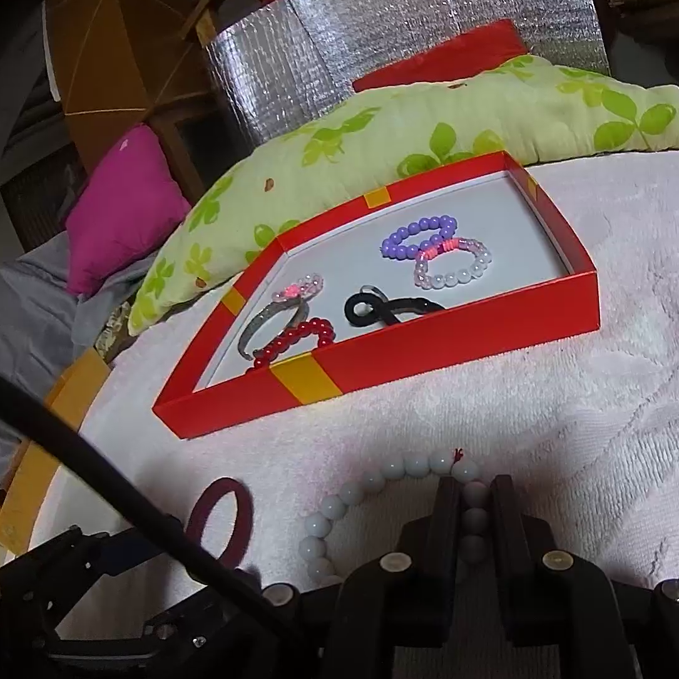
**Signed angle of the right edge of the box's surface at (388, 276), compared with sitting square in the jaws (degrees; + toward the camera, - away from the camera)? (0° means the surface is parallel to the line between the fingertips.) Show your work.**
Normal (right, down, forward): x=-0.47, y=-0.73, z=-0.49
Line between the fingertips: x=0.94, y=-0.02, z=-0.33
Result: 16

